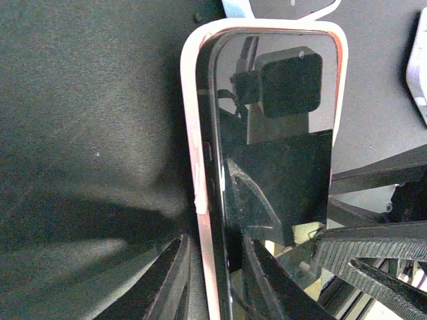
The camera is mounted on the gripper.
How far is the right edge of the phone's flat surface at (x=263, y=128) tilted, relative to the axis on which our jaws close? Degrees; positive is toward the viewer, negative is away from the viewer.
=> -36
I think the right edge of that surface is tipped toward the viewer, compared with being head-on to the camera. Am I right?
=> No.
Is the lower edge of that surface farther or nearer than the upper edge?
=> Farther.
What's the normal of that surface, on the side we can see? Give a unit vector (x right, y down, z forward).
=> [0.57, 0.20, -0.80]
